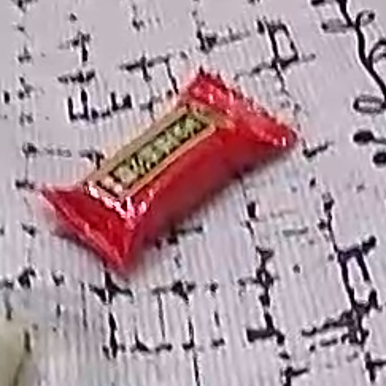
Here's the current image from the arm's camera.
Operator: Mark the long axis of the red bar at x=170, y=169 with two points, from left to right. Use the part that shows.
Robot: x=72, y=251 and x=269, y=90
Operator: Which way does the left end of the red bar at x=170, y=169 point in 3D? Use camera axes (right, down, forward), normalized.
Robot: [-0.64, 0.55, -0.55]
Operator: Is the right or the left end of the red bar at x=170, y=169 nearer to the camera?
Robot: the left end
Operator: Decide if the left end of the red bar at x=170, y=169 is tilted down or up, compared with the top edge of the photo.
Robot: down
